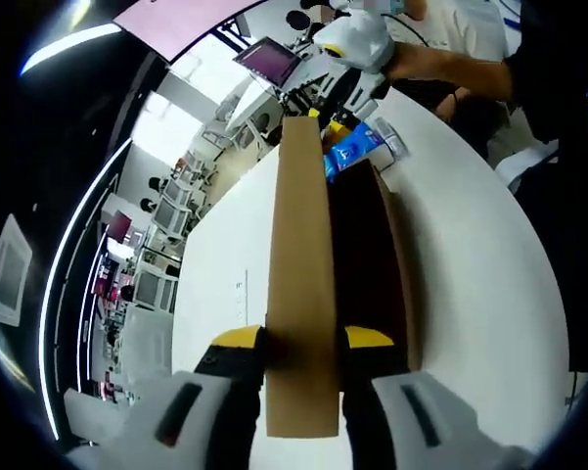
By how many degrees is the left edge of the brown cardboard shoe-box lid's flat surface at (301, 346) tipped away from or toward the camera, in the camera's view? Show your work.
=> Normal (right, down, forward): [-0.09, -0.50, -0.86]
Result: away by 3 degrees
